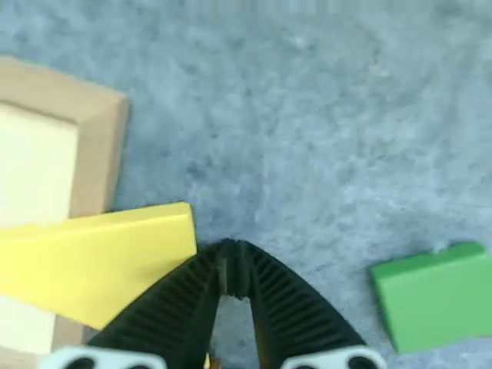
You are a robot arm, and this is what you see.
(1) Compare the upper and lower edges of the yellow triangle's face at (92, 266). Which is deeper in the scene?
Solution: lower
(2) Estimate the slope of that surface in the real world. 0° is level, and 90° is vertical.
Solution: 6°
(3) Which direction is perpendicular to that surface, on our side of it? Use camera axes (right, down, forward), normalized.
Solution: x=0.03, y=0.44, z=-0.90
